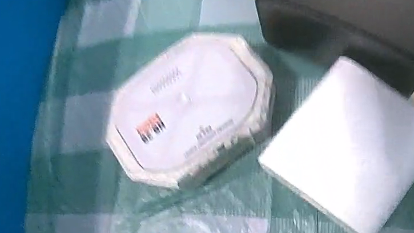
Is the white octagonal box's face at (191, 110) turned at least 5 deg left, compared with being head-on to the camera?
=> yes
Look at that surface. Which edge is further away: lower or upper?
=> upper
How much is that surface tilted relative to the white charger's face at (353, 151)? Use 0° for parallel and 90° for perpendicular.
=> 1 deg
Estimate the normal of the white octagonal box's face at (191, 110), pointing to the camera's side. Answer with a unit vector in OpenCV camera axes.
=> x=-0.26, y=-0.30, z=-0.92
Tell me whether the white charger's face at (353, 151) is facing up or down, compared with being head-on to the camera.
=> up
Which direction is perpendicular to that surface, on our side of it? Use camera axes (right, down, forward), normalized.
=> x=-0.26, y=-0.31, z=-0.91
